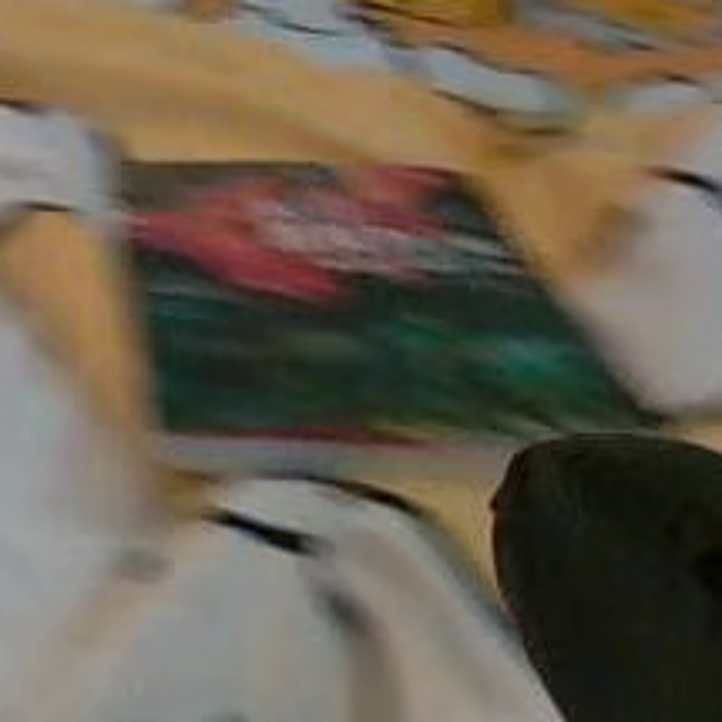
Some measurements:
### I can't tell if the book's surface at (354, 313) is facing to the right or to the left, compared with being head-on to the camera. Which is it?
right

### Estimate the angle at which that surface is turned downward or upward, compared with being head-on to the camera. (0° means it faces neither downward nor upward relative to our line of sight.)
up by 63°

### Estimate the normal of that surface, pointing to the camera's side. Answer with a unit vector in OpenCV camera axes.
(0.18, -0.86, -0.48)

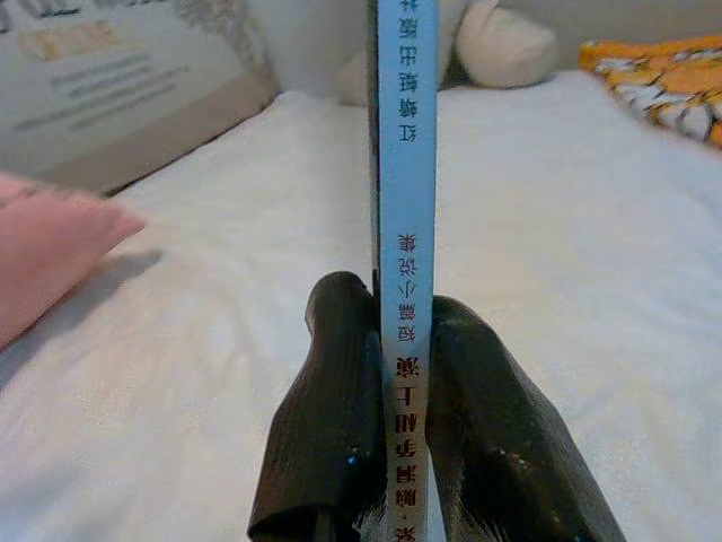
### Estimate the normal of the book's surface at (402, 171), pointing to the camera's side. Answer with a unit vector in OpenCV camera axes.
(0.10, 0.24, -0.97)

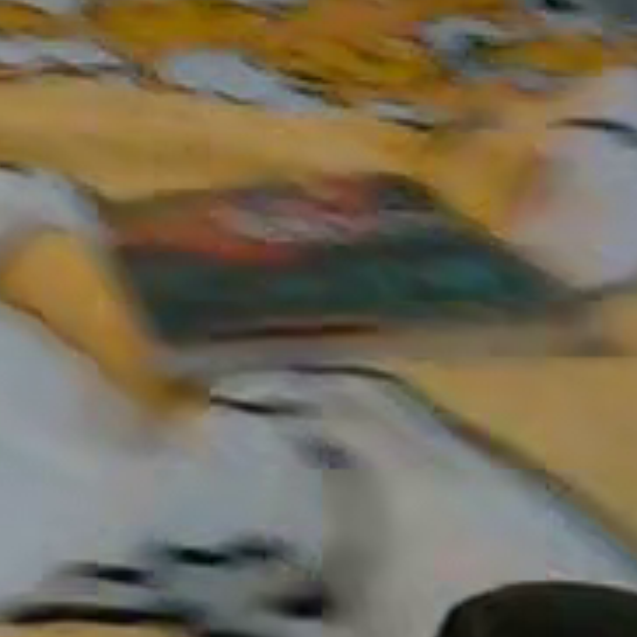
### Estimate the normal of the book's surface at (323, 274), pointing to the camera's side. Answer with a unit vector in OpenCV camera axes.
(0.01, -0.94, -0.34)

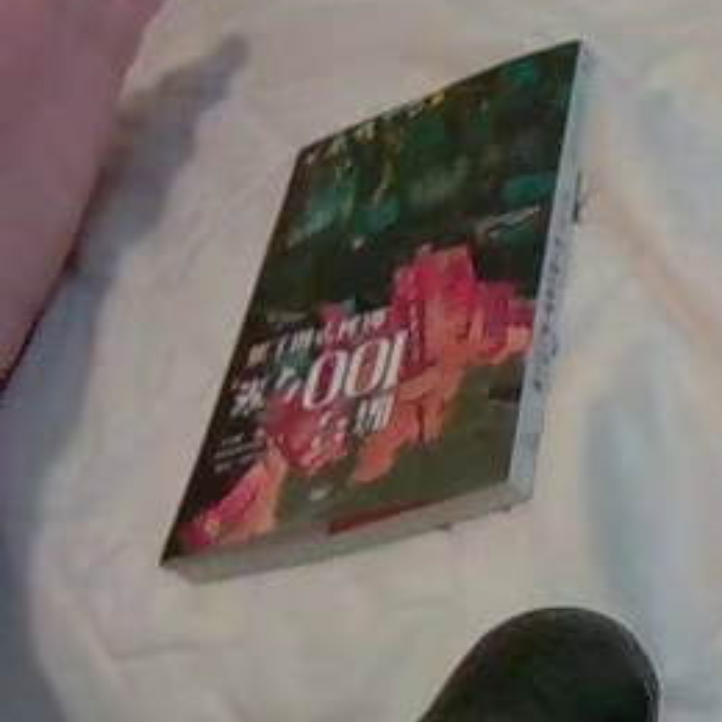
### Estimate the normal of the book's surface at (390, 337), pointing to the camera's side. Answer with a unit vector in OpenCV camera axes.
(-0.64, -0.56, -0.53)

